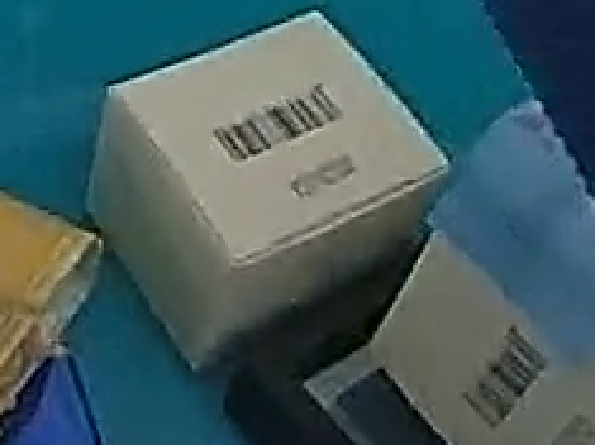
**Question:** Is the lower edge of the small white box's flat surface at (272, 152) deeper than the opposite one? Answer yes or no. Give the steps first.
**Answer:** Normal (right, down, forward): (0.18, -0.56, -0.81)
Result: no

